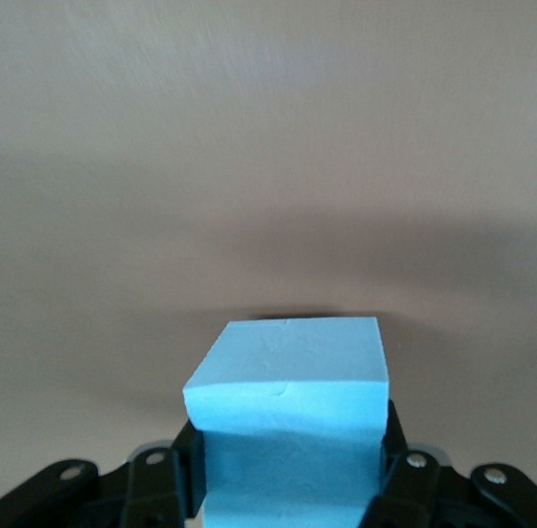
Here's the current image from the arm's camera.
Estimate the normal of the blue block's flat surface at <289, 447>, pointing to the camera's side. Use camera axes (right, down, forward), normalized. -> (-0.15, 0.18, -0.97)
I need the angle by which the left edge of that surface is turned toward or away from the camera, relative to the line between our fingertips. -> Away by 1 degree.
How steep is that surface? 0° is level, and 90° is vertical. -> 5 degrees.
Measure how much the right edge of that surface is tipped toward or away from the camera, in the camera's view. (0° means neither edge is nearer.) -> Toward by 6 degrees.
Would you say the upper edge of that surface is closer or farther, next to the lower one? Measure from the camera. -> Closer.
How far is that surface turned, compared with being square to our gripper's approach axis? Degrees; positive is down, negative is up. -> 4
